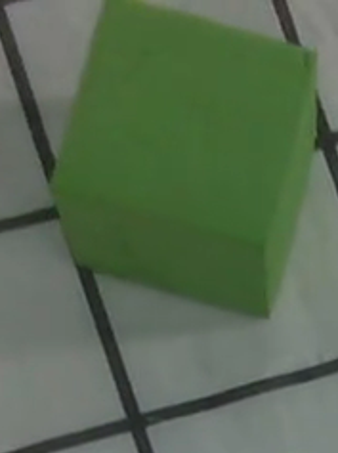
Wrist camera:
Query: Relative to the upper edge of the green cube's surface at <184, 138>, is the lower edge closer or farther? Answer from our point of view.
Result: closer
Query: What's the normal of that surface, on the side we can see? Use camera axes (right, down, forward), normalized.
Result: x=-0.08, y=-0.36, z=-0.93
